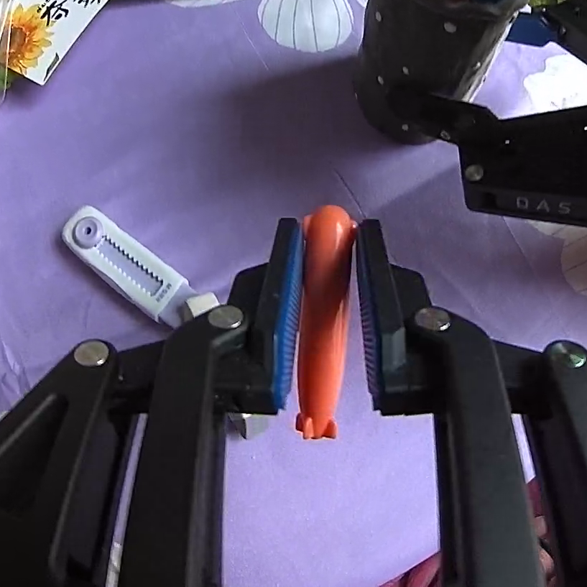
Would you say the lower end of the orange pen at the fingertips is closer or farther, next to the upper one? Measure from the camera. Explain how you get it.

Ends: lower (315, 440); upper (333, 206)
Axis, upper to lower (right, down, forward): (-0.07, 0.98, 0.20)
Result: farther

